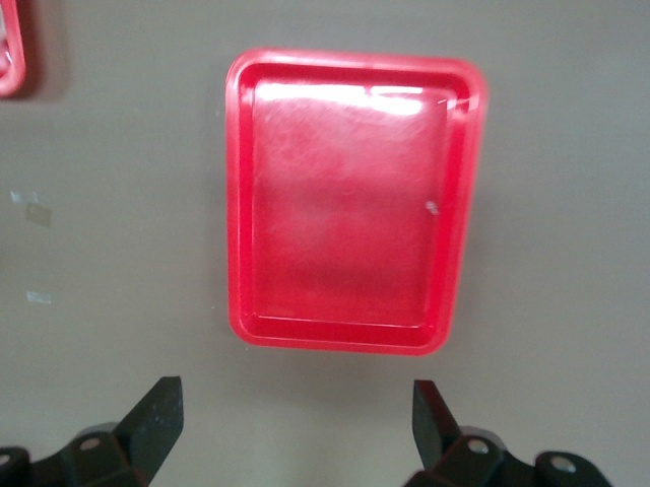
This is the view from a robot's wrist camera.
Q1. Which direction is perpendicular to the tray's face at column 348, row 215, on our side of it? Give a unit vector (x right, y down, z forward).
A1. x=-0.05, y=0.27, z=-0.96

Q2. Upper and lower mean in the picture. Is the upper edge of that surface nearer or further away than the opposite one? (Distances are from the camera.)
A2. nearer

